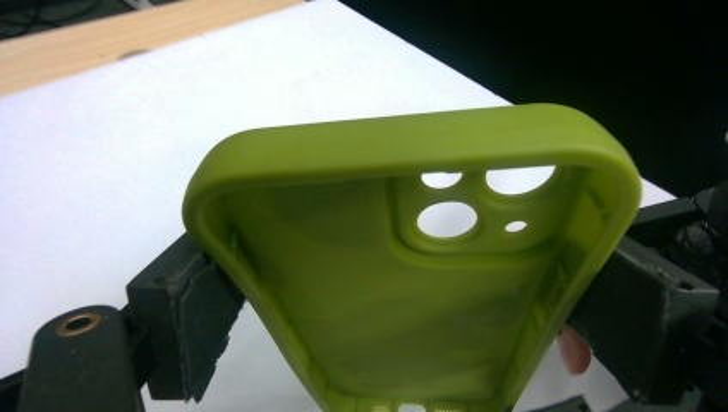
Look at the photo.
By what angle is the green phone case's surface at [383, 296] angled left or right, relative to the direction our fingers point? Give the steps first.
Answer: Normal (right, down, forward): x=-0.01, y=0.63, z=-0.77
Fingers: x=0.00, y=-0.30, z=0.95
Result: 1° left
